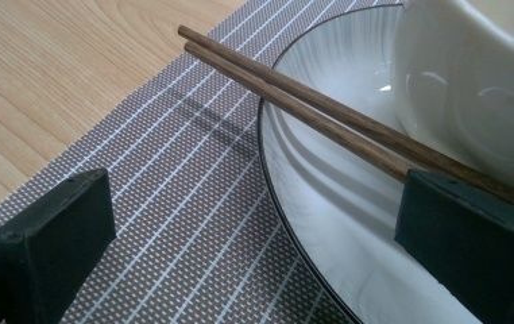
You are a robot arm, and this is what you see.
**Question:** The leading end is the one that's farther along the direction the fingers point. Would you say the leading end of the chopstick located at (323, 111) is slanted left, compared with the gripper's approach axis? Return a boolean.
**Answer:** true

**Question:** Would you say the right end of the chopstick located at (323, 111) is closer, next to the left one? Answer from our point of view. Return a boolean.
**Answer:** true

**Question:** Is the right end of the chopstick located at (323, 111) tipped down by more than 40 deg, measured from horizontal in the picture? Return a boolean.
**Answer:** false

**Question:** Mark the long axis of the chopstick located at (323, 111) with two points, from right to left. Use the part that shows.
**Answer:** (509, 207) and (176, 36)

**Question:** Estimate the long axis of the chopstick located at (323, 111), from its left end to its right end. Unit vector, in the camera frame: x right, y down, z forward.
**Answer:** x=0.82, y=0.52, z=-0.25

